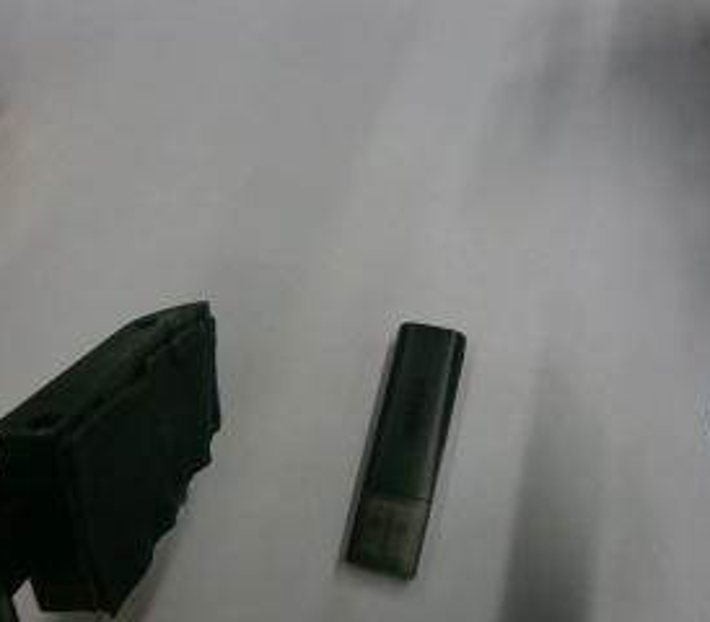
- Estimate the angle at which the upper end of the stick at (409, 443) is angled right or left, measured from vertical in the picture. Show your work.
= Ends: upper (436, 326); lower (378, 571)
Result: 13° right
